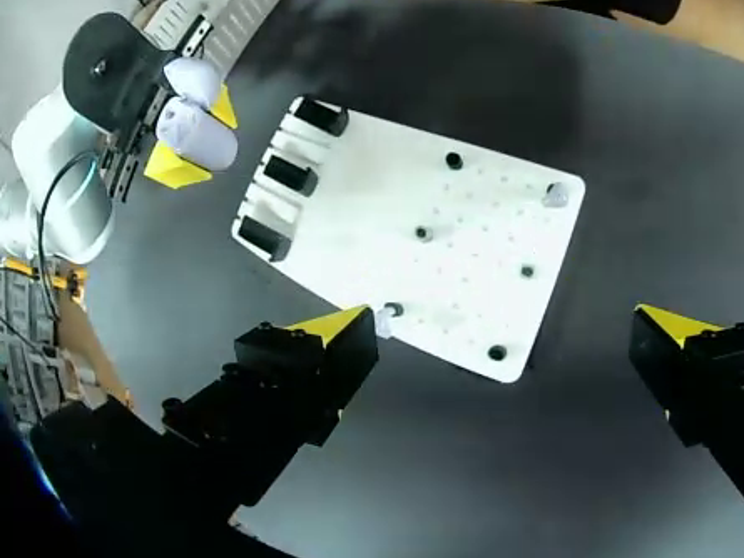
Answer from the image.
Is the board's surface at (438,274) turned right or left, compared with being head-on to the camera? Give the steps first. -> Normal (right, down, forward): [-0.43, -0.08, -0.90]
Result: left
